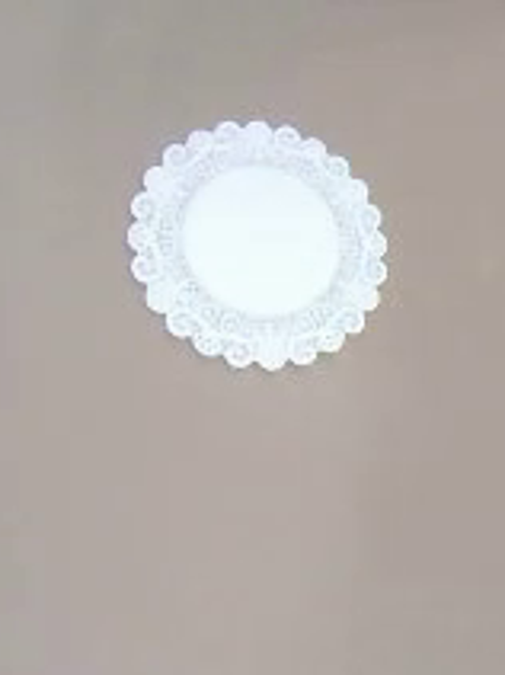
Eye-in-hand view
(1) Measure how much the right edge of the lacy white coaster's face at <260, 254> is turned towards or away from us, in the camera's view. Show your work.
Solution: Normal (right, down, forward): (0.32, -0.41, -0.85)
Result: 22° away from us
